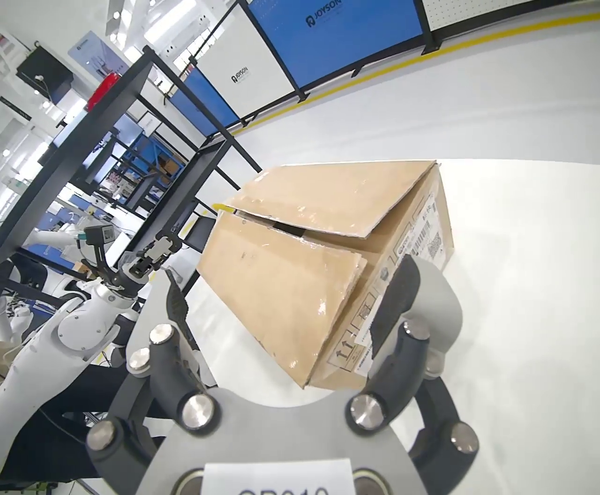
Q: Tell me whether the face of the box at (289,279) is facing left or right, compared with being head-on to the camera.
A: Left
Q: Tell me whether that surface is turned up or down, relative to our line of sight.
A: Up
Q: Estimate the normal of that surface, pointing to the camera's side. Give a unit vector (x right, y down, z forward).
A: x=-0.66, y=-0.33, z=-0.68
